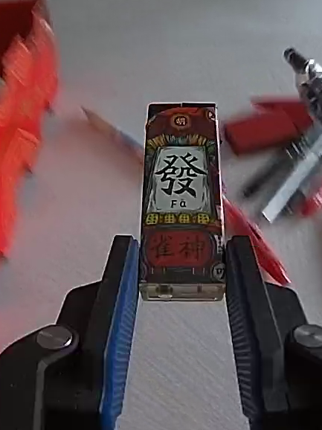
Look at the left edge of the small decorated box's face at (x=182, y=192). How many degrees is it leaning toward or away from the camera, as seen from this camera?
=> 2° away.
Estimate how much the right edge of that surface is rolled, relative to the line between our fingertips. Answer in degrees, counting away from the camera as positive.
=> -3
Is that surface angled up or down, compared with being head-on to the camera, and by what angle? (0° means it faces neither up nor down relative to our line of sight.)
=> 31° up.
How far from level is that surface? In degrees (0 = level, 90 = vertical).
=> 14°.
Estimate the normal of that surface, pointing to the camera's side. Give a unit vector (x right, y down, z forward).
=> [-0.08, -0.47, -0.88]
